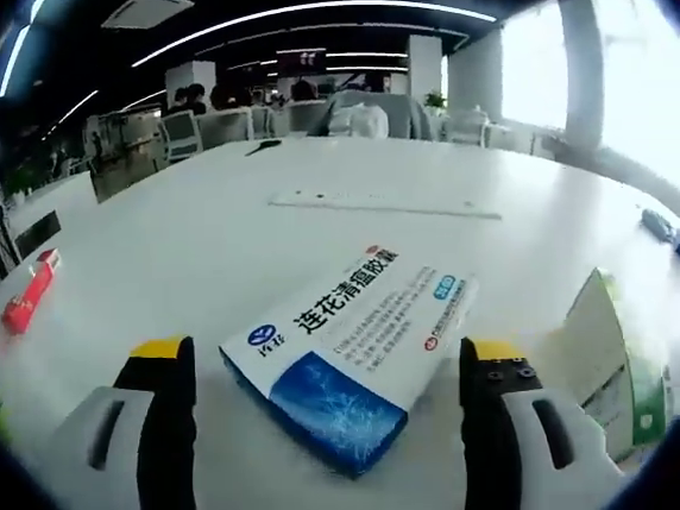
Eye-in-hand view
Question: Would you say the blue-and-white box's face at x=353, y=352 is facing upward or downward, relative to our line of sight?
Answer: up

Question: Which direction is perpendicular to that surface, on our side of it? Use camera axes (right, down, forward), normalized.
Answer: [0.00, -0.81, -0.58]

